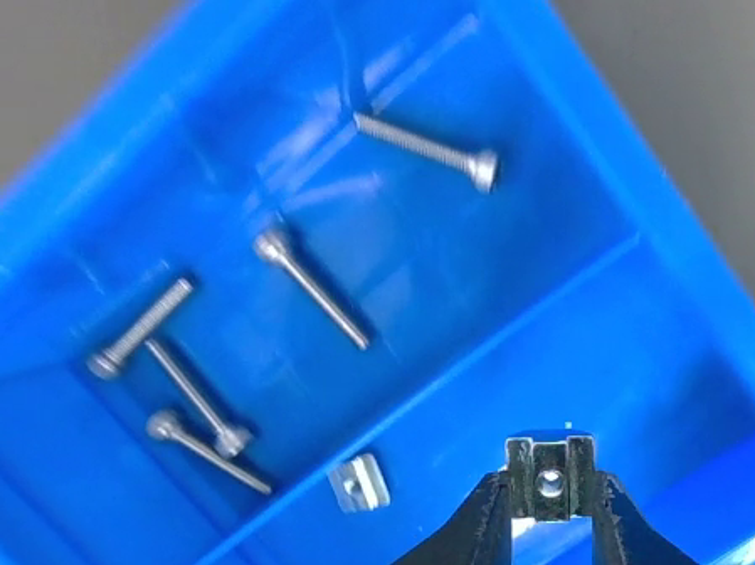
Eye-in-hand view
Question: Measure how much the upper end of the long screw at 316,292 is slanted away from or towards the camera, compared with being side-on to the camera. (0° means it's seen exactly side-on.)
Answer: away from the camera by 7 degrees

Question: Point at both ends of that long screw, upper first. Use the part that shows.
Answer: 260,233 and 367,347

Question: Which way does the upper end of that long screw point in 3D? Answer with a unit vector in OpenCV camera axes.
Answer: (-0.67, -0.74, 0.08)

